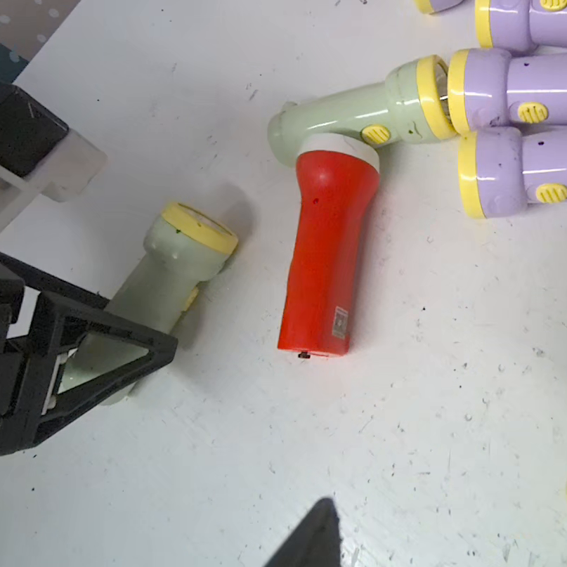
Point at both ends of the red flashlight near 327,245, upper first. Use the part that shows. 340,134 and 313,357
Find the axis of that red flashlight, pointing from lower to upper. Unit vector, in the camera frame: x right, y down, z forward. [0.12, -0.99, 0.10]
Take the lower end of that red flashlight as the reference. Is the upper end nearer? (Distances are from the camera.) No.
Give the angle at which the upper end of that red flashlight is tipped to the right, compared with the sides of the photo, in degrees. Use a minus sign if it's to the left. 7
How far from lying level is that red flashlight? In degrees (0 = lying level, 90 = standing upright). 8°.
